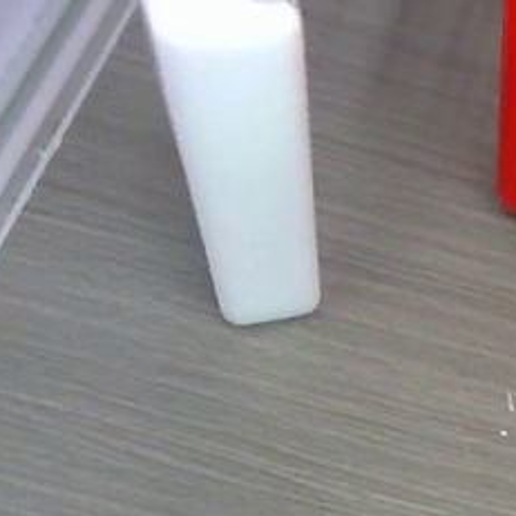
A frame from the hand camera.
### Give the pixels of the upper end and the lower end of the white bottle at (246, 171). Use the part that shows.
(217, 0) and (272, 322)

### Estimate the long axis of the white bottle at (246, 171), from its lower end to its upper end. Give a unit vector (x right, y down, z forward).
x=-0.08, y=-0.59, z=-0.80

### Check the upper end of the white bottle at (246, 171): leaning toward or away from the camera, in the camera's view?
toward

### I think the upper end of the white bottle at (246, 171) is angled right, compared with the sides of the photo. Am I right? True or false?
false

